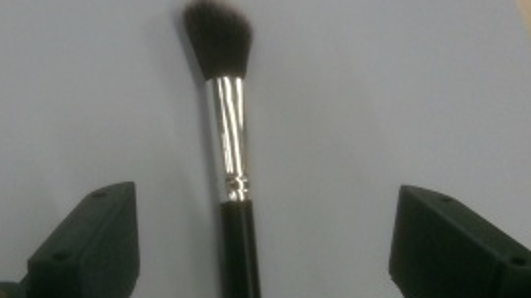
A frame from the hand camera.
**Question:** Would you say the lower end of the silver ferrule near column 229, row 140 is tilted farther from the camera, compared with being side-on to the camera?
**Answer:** Nope

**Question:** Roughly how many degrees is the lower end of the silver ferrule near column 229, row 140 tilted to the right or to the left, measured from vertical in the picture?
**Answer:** 6 degrees right

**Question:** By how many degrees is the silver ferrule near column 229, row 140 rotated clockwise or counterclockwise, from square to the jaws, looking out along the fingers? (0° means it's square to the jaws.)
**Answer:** 7 degrees CCW

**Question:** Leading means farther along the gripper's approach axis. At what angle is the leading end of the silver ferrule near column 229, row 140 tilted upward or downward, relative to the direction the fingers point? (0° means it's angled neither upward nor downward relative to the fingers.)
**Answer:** 68 degrees up

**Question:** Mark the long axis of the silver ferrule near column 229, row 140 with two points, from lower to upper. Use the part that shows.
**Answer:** column 236, row 201 and column 222, row 77

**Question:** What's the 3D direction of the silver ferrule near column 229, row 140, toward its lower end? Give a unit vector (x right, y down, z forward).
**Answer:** x=0.12, y=0.98, z=-0.13

